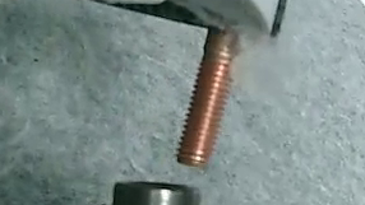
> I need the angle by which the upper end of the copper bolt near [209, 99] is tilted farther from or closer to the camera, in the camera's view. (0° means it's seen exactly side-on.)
closer by 1°
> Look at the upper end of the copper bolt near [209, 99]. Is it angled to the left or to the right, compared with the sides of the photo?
right
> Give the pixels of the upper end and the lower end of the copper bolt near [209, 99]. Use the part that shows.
[225, 31] and [192, 166]
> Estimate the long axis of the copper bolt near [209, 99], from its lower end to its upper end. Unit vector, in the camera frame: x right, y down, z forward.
[0.23, -0.97, -0.03]
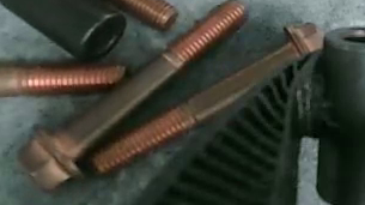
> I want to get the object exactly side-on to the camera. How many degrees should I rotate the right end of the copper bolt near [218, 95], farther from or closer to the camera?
turn it farther from the camera by 1°
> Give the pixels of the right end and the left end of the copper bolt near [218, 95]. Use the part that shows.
[322, 32] and [95, 170]
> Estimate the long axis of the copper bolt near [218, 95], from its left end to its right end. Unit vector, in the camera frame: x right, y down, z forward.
[0.86, -0.51, -0.06]
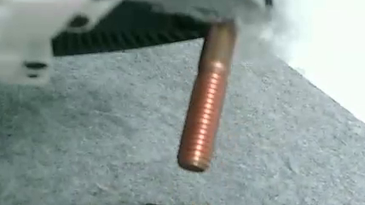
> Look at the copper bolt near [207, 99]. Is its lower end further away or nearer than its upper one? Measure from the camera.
nearer
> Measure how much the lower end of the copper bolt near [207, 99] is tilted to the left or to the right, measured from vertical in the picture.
left by 12°
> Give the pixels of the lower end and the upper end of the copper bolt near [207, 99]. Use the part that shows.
[192, 171] and [223, 21]
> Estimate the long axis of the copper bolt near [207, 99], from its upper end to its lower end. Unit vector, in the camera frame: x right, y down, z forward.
[-0.22, 0.94, -0.26]
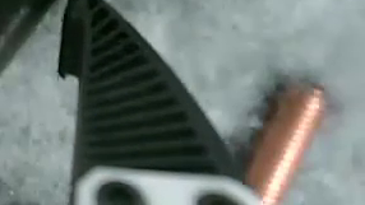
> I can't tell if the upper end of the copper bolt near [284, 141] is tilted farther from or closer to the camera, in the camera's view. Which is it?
closer
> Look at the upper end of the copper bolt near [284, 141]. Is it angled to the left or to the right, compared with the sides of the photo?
right
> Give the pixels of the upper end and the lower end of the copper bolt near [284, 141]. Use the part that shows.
[311, 83] and [256, 200]
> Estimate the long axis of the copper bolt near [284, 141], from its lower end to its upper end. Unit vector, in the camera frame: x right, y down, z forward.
[0.40, -0.85, -0.34]
